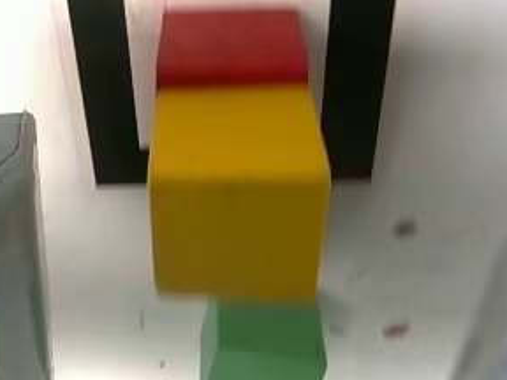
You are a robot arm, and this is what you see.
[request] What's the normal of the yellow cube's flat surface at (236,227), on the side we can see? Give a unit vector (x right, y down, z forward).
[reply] [0.04, 0.56, -0.83]
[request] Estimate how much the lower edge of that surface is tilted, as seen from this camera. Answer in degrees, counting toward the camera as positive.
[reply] -37
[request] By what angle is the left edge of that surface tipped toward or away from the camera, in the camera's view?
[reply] 1 degree toward the camera
